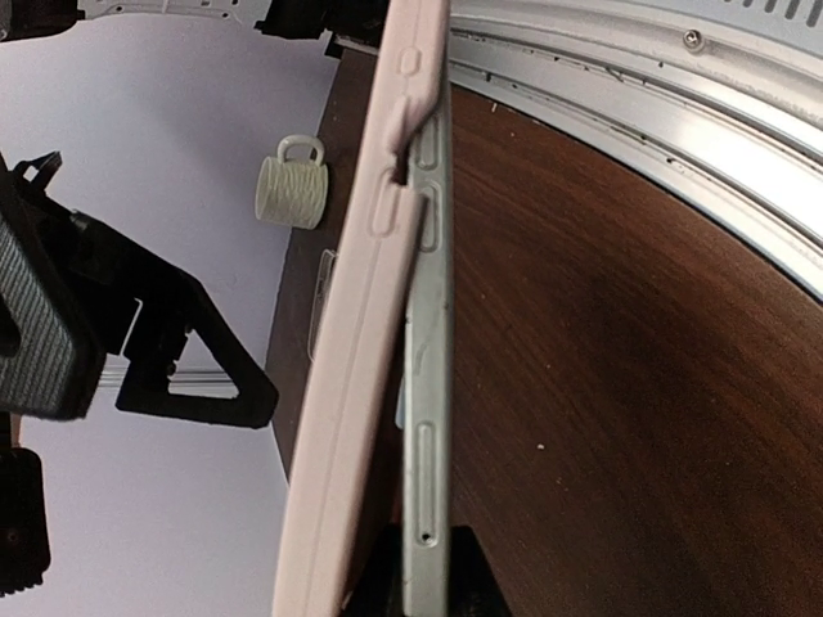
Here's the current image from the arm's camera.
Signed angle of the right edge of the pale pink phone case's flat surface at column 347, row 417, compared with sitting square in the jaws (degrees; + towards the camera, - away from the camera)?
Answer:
6
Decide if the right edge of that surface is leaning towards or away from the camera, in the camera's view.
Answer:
towards the camera
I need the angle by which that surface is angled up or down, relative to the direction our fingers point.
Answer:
33° up
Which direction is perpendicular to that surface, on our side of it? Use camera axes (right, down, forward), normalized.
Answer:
(-0.13, -0.18, -0.97)
